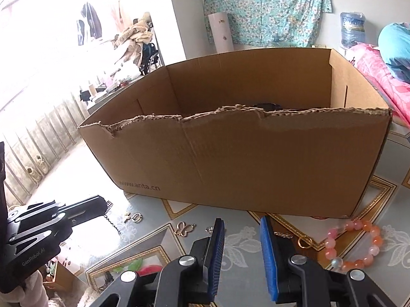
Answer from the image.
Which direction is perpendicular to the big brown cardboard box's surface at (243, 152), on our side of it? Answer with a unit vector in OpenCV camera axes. x=-0.35, y=0.66, z=-0.66
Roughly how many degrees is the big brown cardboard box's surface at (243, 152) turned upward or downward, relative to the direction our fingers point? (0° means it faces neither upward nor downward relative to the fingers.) downward by 35°
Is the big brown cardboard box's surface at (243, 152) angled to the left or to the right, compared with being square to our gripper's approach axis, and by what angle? to the left by 16°
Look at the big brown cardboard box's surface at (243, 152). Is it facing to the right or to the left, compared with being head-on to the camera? to the left
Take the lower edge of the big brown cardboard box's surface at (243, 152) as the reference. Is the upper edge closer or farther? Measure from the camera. closer
